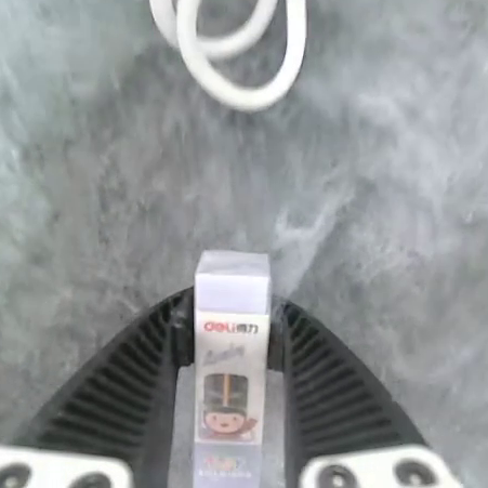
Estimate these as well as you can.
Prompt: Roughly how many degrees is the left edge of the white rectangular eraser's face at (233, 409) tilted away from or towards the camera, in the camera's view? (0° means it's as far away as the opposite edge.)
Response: 1 deg towards

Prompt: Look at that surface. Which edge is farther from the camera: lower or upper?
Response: lower

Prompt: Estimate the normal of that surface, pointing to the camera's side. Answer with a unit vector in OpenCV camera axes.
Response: [0.03, 0.37, -0.93]

